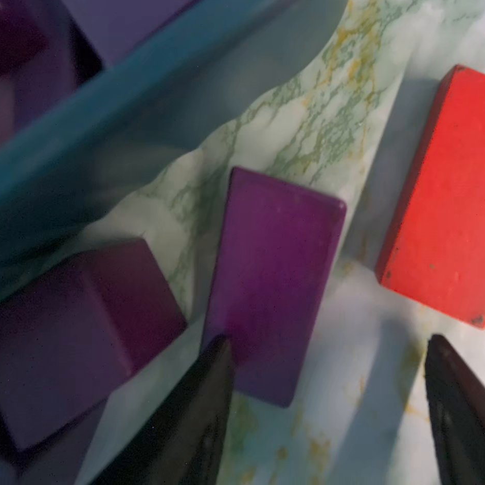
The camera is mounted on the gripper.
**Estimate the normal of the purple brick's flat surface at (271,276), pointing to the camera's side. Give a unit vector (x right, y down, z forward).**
(-0.29, 0.39, -0.88)

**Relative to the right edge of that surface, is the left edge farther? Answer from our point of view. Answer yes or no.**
yes

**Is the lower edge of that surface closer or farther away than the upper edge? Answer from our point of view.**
farther away

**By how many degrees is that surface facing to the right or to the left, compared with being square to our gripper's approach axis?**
to the left by 5°

